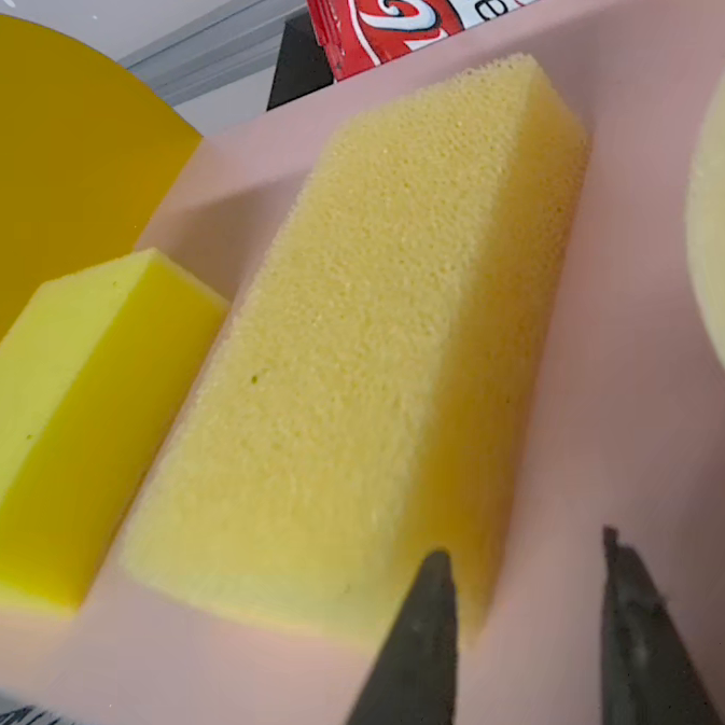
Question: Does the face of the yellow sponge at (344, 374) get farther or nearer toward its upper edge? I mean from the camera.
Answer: Farther.

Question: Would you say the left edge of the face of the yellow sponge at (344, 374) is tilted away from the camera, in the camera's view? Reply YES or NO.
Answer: YES

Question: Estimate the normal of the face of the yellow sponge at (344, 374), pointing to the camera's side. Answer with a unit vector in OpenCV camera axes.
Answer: (-0.65, -0.48, -0.59)

